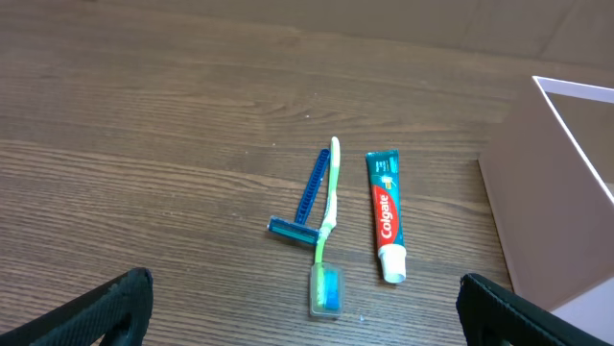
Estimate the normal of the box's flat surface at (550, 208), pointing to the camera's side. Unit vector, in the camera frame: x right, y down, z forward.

(-0.98, -0.19, 0.08)

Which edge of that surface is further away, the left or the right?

the left edge

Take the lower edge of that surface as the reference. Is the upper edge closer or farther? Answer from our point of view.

farther

